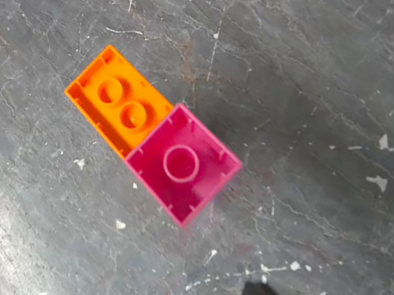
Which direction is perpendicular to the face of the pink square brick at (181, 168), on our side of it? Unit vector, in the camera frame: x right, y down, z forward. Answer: (0.00, -0.24, -0.97)
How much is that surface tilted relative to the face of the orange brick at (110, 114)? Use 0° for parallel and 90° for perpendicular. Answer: 6°.
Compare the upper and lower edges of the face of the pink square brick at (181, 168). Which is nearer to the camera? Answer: Lower.
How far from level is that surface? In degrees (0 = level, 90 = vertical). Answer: 4°.
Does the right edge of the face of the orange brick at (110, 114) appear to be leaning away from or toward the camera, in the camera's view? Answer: Toward.
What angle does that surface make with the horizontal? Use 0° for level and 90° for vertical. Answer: 2°.
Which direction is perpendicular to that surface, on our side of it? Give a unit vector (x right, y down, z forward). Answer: (-0.08, -0.19, -0.98)
